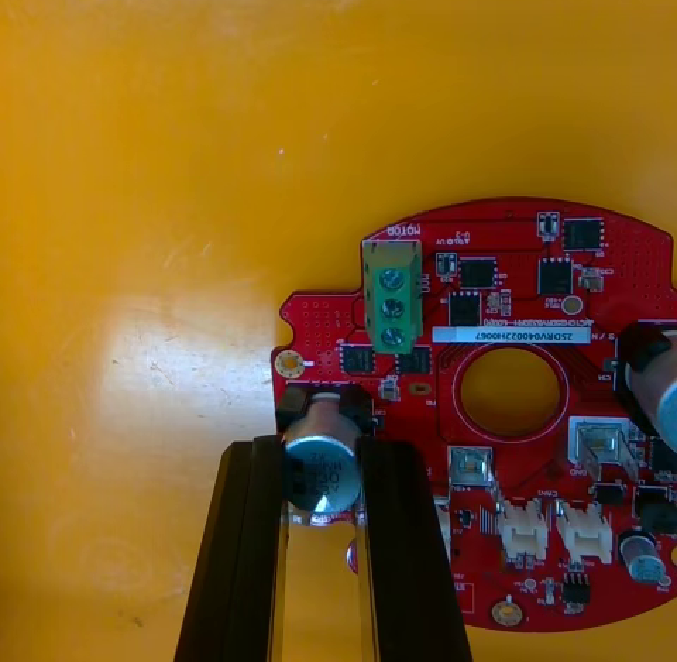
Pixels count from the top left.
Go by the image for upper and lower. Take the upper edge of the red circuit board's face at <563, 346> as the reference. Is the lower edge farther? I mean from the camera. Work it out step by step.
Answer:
Normal (right, down, forward): x=-0.12, y=0.41, z=-0.91
Result: yes
